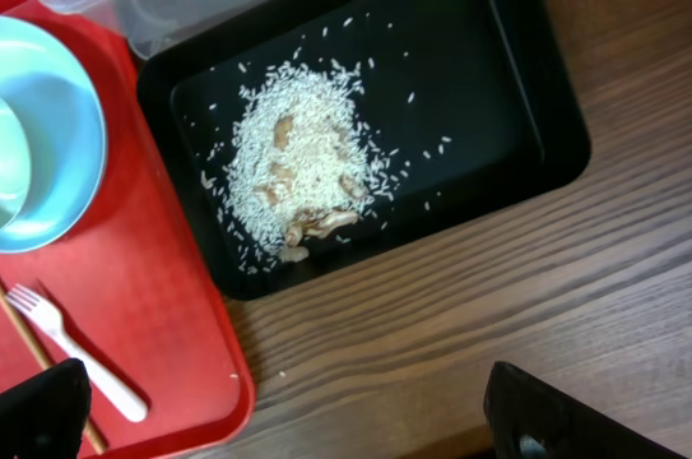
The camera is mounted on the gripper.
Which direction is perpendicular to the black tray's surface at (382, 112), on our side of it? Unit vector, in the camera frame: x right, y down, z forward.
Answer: (0.02, 0.13, -0.99)
